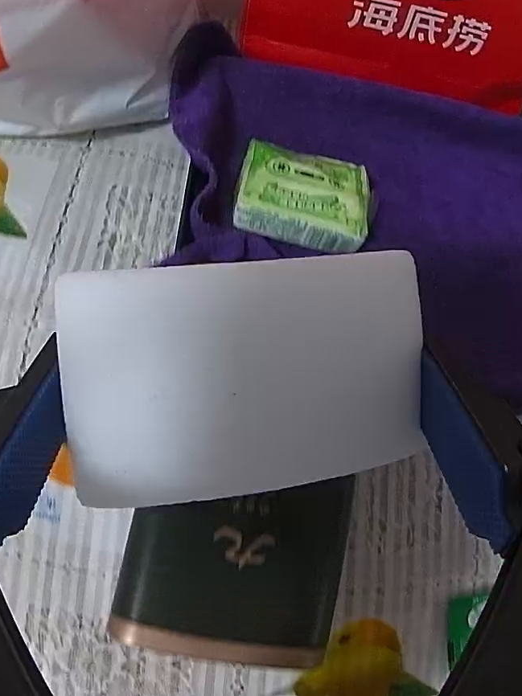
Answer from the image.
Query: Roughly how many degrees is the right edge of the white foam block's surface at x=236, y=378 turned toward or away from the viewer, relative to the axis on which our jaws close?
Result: 9° away
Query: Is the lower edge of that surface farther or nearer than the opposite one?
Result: Farther
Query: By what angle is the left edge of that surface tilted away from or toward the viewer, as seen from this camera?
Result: 9° toward
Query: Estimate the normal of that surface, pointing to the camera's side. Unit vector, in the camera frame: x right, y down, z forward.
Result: [0.20, 0.10, -0.97]
